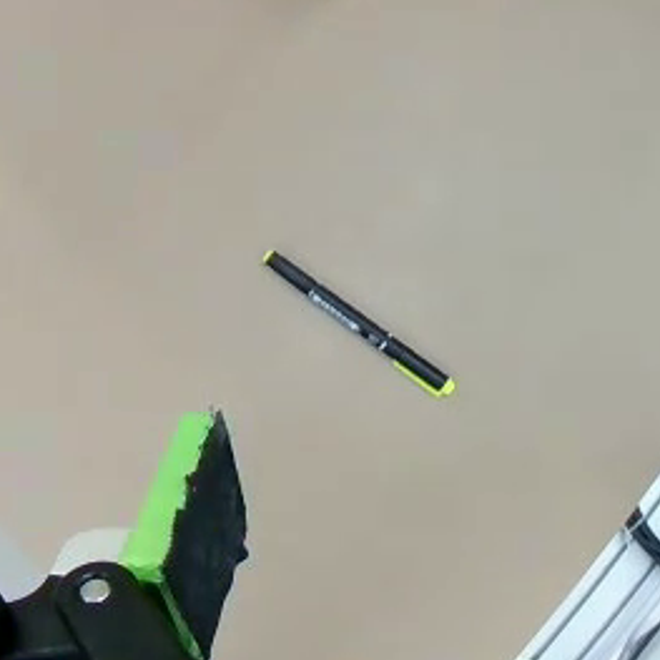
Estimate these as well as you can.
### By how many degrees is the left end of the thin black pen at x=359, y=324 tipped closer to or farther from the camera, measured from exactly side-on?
1 degree closer

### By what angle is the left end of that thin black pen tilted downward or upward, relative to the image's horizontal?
37 degrees up

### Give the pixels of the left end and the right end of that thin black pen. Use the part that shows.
x=266, y=254 and x=452, y=393

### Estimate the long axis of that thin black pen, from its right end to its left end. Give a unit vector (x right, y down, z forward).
[-0.80, -0.60, 0.00]

